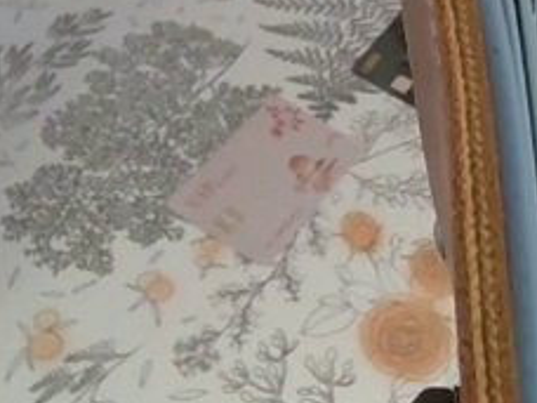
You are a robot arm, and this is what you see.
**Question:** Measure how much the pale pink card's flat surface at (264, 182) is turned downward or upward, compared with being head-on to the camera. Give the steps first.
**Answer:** Normal (right, down, forward): x=0.12, y=-0.58, z=-0.81
Result: 37 degrees up

